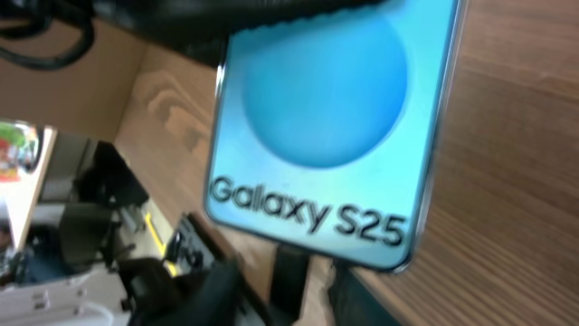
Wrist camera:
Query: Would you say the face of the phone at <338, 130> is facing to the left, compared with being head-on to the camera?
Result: yes
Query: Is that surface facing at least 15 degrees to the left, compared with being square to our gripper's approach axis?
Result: yes
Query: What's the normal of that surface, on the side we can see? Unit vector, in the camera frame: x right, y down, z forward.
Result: x=-0.36, y=0.02, z=-0.93
